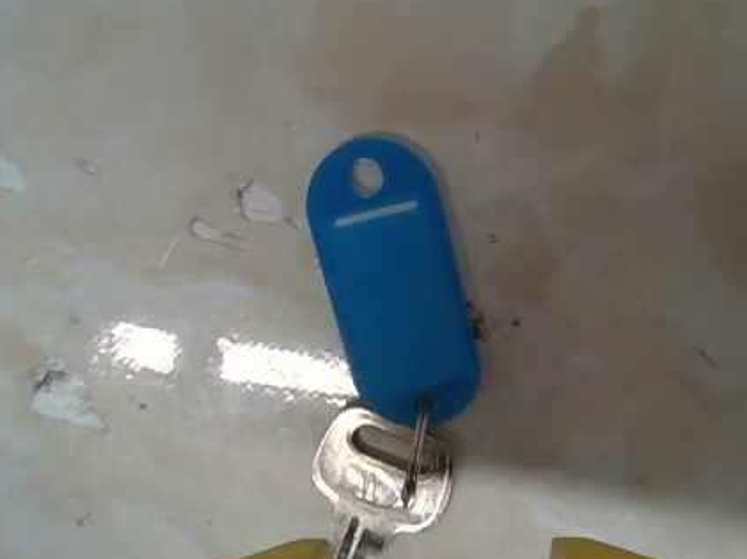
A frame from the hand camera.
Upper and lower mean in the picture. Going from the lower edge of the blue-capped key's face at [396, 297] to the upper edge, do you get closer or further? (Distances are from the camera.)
Closer.
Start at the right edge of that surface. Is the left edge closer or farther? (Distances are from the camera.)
Farther.
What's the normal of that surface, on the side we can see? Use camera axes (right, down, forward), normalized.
(-0.24, 0.18, -0.95)
